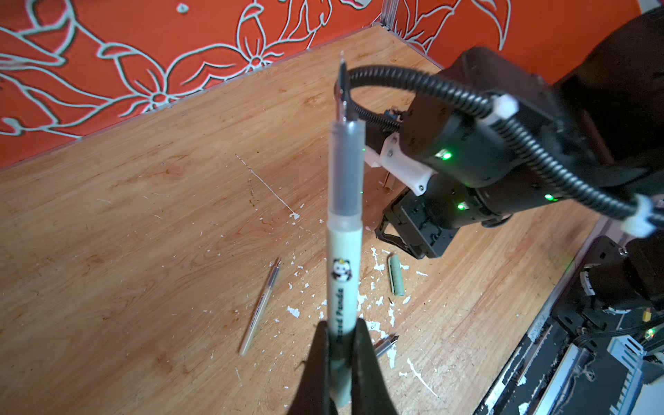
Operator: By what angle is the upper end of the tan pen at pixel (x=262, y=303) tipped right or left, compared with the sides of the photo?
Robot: 22 degrees right
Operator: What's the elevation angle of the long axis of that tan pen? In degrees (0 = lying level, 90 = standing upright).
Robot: 0 degrees
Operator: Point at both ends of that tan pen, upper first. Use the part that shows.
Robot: (x=280, y=258) and (x=241, y=356)
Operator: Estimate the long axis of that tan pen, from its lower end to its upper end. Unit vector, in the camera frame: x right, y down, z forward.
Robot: x=0.29, y=-0.84, z=0.46
